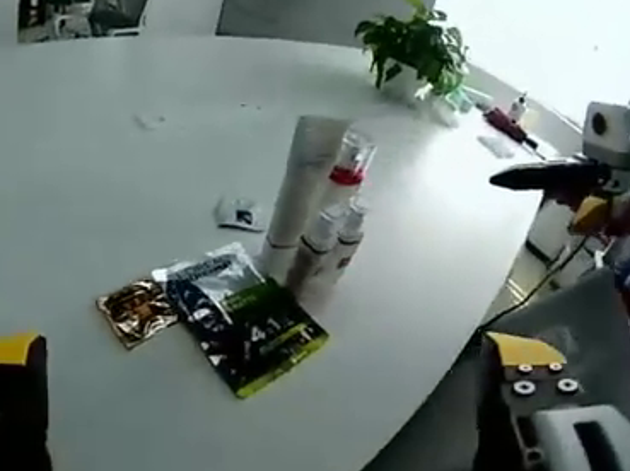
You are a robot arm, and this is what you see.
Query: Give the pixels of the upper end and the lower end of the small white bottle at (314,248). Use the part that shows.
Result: (337,205) and (291,291)
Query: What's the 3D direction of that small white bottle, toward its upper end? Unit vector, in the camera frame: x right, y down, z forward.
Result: (0.38, -0.73, -0.57)
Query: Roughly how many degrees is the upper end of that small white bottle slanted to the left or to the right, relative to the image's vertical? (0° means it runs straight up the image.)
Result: 29° to the right
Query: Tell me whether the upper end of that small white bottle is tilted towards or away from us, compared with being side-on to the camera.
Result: Towards us
